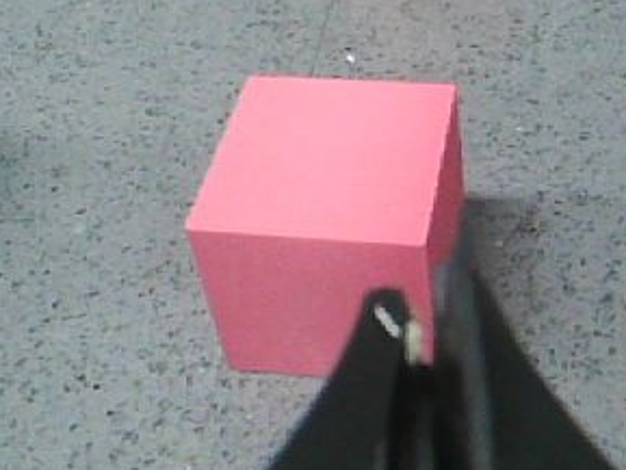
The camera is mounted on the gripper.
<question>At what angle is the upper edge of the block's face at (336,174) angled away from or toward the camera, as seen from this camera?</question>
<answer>Away by 45°.</answer>
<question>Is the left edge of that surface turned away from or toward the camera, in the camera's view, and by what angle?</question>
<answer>Away by 10°.</answer>
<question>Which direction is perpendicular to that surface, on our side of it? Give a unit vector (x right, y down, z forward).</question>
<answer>x=-0.13, y=-0.66, z=-0.74</answer>
